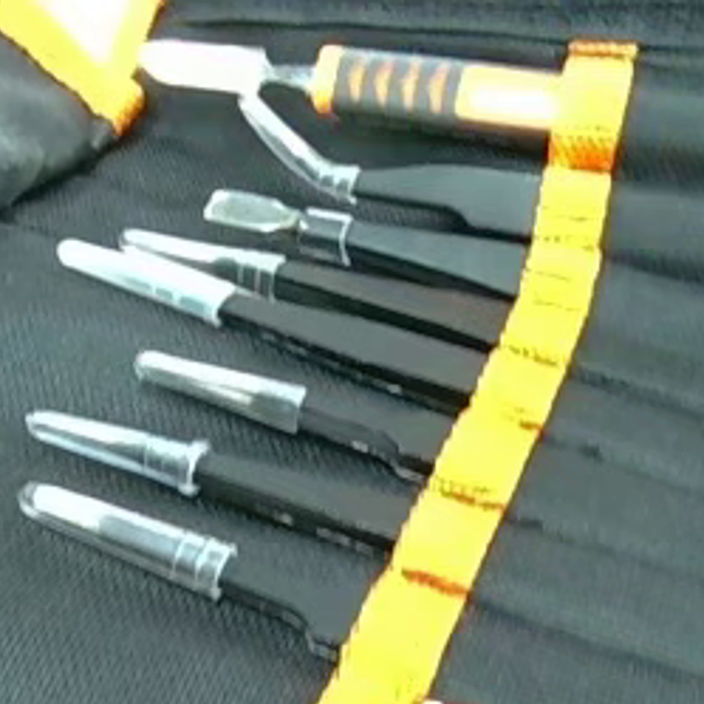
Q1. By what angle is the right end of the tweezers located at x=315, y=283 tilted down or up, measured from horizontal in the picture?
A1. 13° down

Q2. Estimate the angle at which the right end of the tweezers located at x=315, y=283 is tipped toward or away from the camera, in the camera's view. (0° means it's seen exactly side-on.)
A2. 17° toward

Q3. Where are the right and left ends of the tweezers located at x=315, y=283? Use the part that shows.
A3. x=503, y=328 and x=122, y=238

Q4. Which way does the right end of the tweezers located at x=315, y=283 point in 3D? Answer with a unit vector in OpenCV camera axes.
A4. [0.94, 0.23, -0.24]

